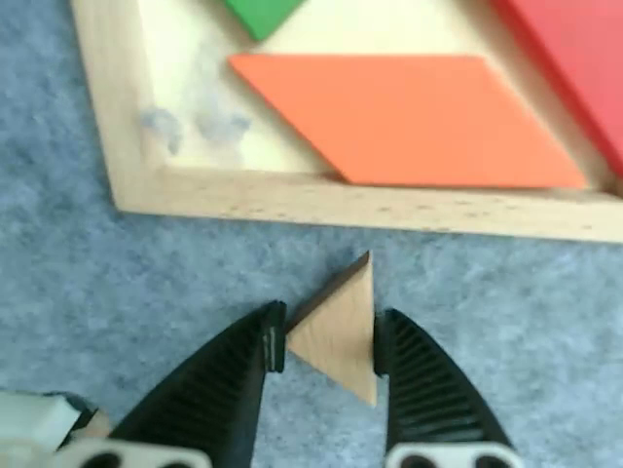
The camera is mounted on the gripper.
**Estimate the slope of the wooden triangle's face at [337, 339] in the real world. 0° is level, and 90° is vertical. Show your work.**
Normal (right, down, forward): (-0.08, 0.44, -0.89)
Up: (-0.12, 0.48, -0.87)
Result: 3°

